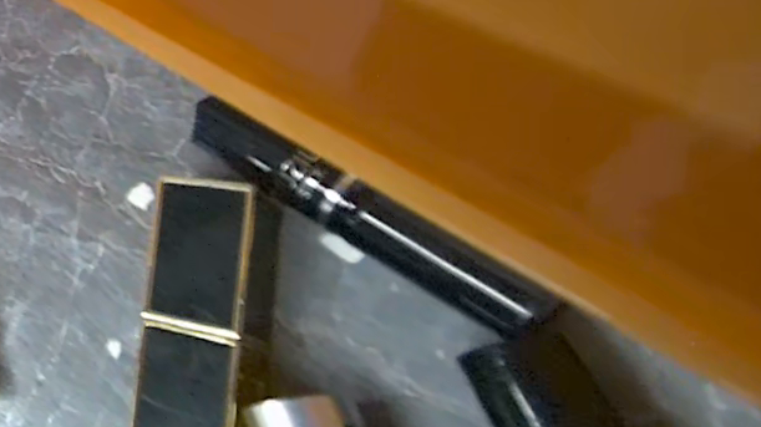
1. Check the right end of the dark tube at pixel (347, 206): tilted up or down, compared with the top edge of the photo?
Down
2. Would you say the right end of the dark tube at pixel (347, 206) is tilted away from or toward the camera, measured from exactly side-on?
Toward
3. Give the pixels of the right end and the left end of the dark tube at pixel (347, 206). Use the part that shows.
(542, 324) and (191, 112)
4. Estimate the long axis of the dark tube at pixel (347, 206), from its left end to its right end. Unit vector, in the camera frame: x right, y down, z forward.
(0.78, 0.56, -0.28)
